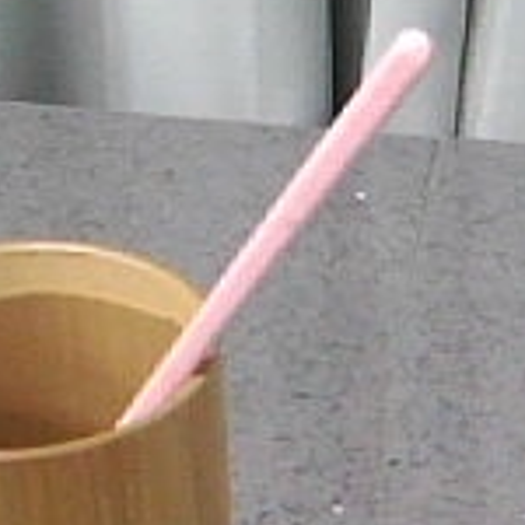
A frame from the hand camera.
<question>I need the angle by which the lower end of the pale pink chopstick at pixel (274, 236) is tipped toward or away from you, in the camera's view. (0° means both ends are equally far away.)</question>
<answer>35 degrees away</answer>
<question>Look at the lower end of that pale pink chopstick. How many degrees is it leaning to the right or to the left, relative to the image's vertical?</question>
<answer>37 degrees left</answer>
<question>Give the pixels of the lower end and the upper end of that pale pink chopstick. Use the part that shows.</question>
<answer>(125, 434) and (424, 35)</answer>
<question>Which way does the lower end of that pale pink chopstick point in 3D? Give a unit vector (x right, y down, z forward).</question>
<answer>x=-0.50, y=0.66, z=0.57</answer>
